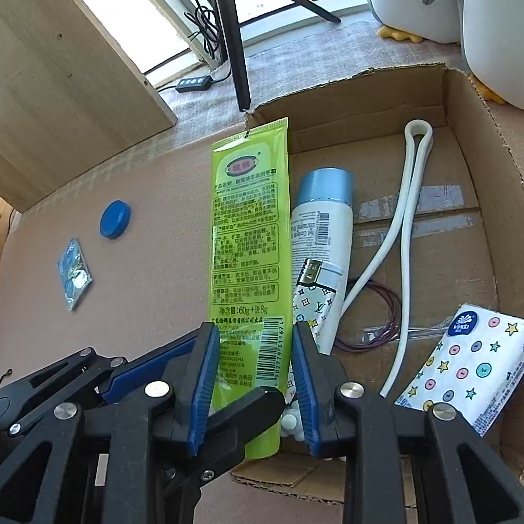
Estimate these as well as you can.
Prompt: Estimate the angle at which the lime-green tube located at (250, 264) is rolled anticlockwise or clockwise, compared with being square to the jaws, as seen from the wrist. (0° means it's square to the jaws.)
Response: anticlockwise by 2 degrees

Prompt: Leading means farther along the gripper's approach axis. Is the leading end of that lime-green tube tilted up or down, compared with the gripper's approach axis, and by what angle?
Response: up by 62 degrees

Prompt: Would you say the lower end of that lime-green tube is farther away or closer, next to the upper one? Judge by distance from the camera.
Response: closer

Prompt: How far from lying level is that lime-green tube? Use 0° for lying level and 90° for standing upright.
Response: 10 degrees

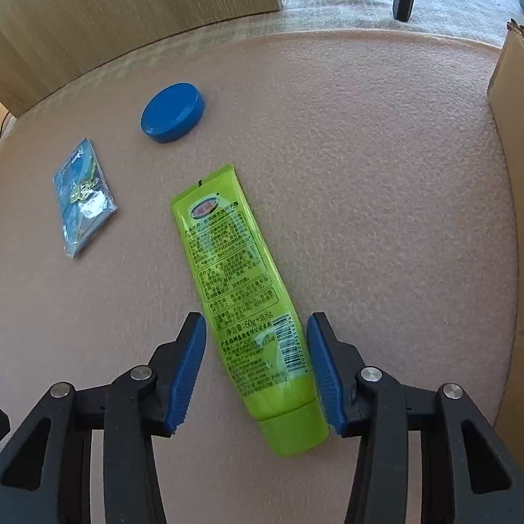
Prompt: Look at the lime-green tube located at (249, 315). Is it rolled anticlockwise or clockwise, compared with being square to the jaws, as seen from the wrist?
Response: anticlockwise

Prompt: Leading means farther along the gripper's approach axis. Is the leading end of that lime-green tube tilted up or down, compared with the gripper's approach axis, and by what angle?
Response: up by 48 degrees

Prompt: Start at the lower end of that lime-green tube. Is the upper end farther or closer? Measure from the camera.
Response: farther

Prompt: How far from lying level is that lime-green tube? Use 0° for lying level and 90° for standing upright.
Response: 5 degrees

